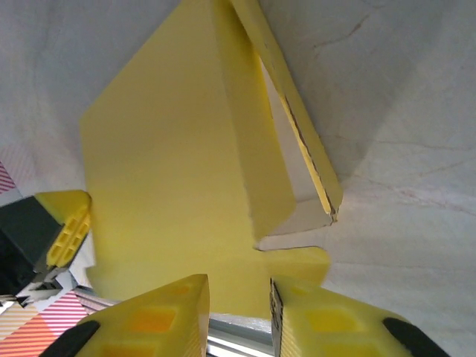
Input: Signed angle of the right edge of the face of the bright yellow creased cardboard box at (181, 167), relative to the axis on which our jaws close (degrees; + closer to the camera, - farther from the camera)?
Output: 41
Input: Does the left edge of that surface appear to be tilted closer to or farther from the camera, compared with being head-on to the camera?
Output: Farther
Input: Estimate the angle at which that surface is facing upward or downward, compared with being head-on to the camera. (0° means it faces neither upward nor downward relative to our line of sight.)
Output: 4° down
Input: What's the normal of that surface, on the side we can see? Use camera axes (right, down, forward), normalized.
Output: x=-0.65, y=0.07, z=-0.76
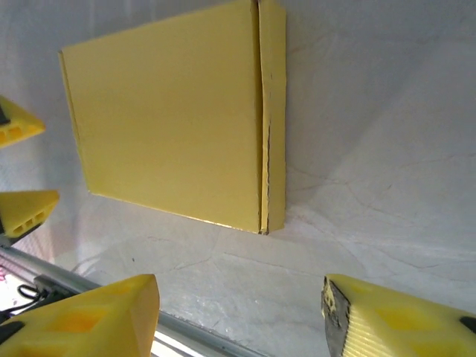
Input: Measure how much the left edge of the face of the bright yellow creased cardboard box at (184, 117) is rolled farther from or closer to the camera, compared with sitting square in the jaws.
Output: 33° farther
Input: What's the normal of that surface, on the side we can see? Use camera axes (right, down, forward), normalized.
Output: x=-0.55, y=0.27, z=-0.79
